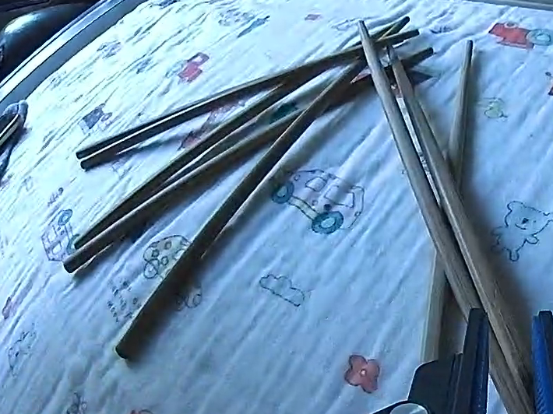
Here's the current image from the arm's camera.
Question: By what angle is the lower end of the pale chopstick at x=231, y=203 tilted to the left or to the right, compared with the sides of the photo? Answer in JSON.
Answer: {"direction": "left", "degrees": 39}

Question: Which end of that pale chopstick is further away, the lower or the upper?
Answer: upper

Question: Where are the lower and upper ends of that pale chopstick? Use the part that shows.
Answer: x=121, y=357 and x=361, y=63

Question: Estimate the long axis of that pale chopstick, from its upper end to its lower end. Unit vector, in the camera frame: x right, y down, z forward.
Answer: (-0.60, 0.72, -0.34)

